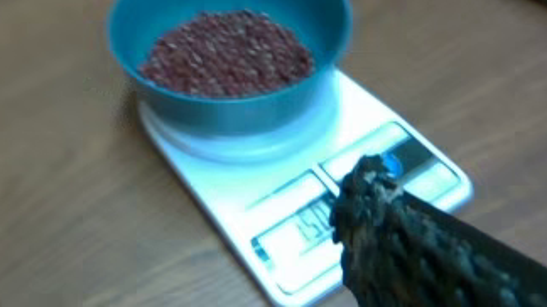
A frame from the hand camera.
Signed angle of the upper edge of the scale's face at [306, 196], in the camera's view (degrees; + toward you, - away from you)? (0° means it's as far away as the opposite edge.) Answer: -28
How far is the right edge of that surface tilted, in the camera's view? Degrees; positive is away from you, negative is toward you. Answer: 7
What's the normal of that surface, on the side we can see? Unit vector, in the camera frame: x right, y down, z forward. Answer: (0.07, -0.52, -0.85)
